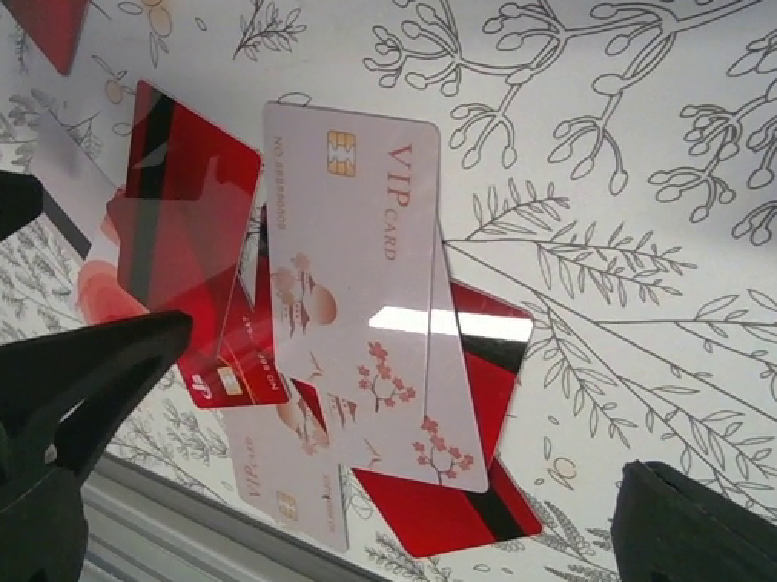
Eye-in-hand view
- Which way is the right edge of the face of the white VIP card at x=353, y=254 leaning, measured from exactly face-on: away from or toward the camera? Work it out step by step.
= Normal (right, down, forward): [-0.52, 0.38, -0.77]
Result: Toward the camera.
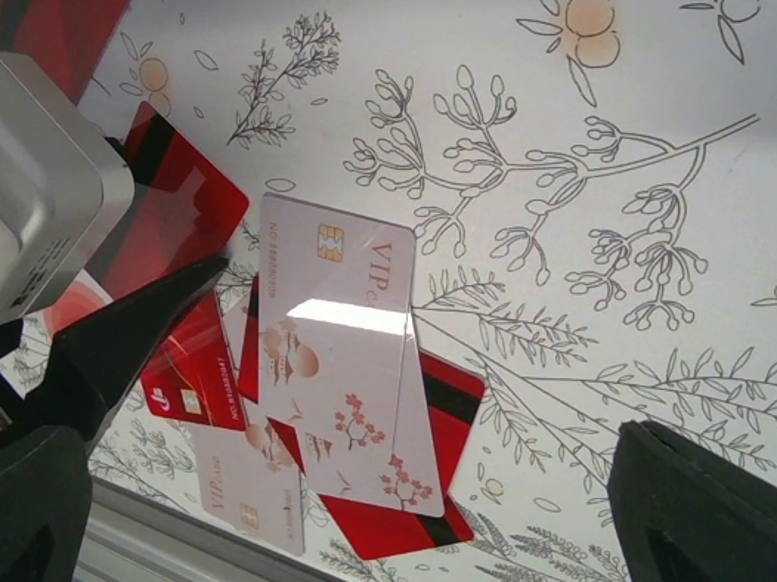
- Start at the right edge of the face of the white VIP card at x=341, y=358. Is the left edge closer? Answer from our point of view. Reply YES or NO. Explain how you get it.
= Normal (right, down, forward): [-0.41, 0.39, -0.82]
Result: NO
